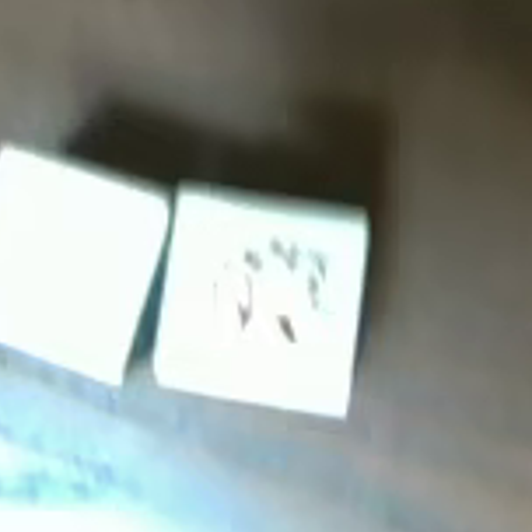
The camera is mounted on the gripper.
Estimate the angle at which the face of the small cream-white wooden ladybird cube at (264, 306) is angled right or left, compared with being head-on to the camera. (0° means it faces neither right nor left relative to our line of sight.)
6° left.
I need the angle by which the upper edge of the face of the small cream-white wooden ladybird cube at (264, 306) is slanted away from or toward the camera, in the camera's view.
3° toward.
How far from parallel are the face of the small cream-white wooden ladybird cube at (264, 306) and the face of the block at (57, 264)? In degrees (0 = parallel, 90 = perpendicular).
4°.
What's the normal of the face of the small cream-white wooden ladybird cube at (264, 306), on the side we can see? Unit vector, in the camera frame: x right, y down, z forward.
x=-0.10, y=0.02, z=-0.99
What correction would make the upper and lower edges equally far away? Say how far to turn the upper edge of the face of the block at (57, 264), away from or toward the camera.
Turn it 4° away from the camera.
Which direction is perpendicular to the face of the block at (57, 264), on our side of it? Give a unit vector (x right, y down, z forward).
x=-0.07, y=0.07, z=-0.99
